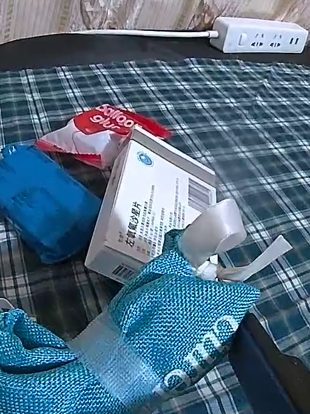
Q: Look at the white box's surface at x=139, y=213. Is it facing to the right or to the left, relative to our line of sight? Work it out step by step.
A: Normal (right, down, forward): (0.54, -0.43, -0.73)
Result: right
